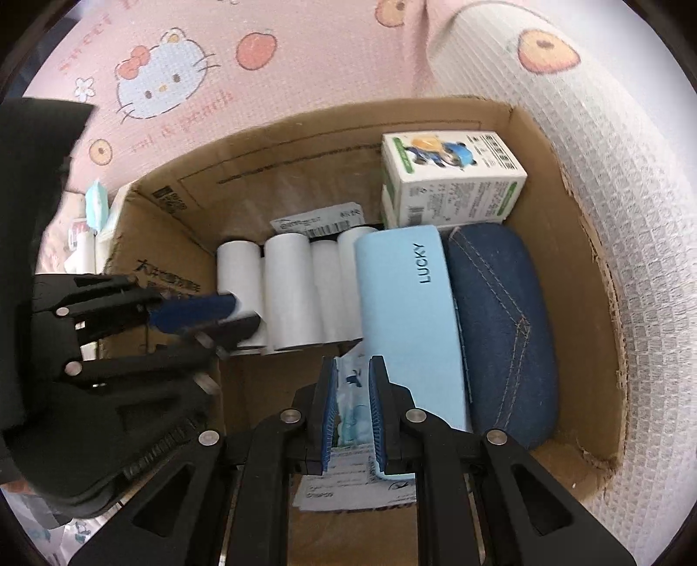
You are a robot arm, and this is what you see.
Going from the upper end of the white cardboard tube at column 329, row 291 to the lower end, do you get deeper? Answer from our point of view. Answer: no
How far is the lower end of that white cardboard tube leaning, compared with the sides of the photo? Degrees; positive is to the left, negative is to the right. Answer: -7
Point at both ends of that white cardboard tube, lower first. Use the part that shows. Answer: column 336, row 341 and column 323, row 240
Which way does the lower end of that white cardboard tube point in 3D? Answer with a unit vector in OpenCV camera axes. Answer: (0.14, 0.97, -0.20)
